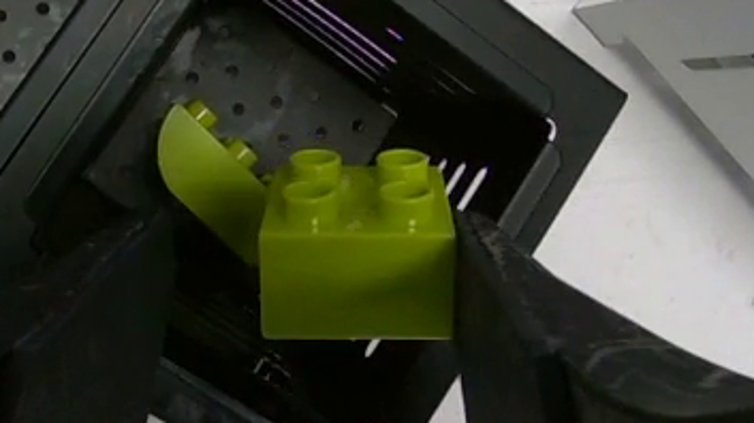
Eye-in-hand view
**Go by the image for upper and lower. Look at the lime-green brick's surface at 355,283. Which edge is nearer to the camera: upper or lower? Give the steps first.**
Normal (right, down, forward): (0.02, 0.39, -0.92)
Result: The upper edge

